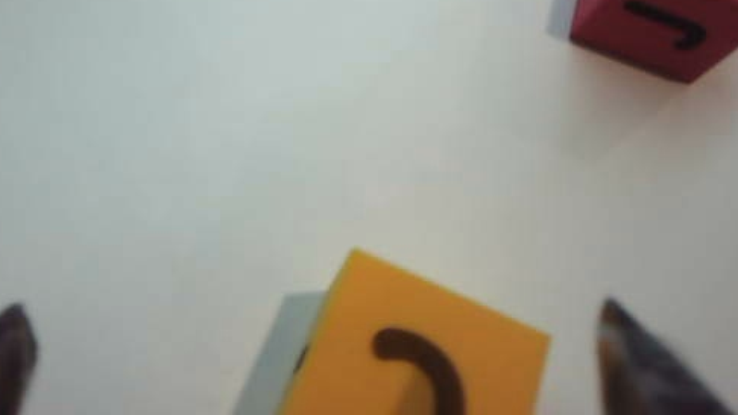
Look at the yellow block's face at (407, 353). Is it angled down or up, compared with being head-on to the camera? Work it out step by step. Normal (right, down, forward): [0.18, -0.31, -0.93]
Result: up
